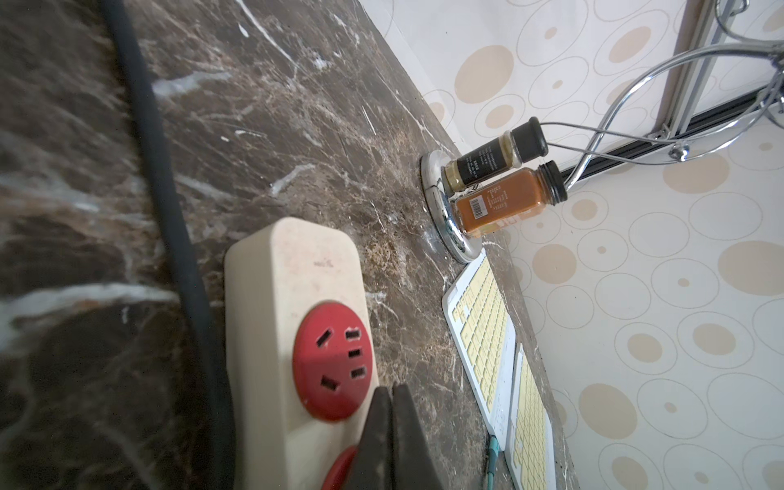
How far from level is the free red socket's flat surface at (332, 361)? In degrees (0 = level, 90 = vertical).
7°

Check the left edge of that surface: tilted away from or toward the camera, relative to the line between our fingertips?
Toward the camera

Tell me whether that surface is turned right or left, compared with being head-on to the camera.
Right

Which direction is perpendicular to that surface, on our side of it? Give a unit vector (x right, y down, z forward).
(0.75, -0.35, -0.56)

